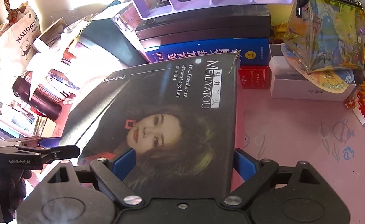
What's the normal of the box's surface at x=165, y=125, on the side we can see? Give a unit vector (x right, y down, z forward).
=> x=-0.37, y=-0.49, z=-0.79
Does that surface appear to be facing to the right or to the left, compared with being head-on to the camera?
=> To the left
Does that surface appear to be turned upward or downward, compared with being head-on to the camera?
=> Upward
